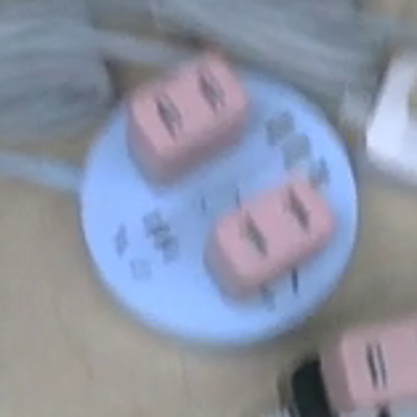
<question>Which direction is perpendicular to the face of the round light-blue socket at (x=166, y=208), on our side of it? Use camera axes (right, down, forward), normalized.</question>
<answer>[0.08, -0.28, -0.96]</answer>
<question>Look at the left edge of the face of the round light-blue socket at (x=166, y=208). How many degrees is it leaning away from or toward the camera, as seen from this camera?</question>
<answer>toward by 3 degrees</answer>
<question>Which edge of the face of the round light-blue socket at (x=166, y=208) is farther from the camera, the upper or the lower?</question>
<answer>upper</answer>
